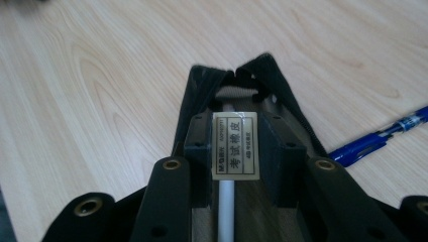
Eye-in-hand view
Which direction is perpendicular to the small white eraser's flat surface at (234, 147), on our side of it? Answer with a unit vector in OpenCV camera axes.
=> [0.00, -0.34, -0.94]
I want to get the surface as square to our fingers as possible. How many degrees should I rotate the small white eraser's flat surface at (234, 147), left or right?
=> Turn it 1 degree right.
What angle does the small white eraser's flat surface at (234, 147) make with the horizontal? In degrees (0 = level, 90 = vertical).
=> 6 degrees.
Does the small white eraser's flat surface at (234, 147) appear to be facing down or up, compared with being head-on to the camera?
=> Up.
